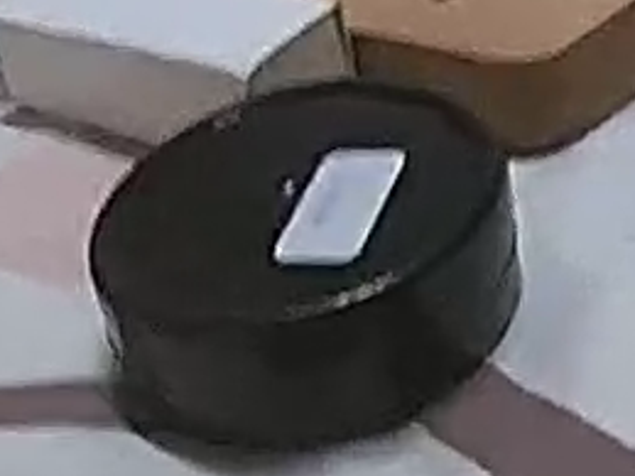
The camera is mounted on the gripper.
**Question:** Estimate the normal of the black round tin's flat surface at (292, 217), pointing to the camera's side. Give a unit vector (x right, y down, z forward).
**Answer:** x=-0.19, y=-0.79, z=-0.58

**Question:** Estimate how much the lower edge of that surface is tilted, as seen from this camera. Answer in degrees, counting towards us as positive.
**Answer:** 54

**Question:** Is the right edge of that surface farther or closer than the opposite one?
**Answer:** closer

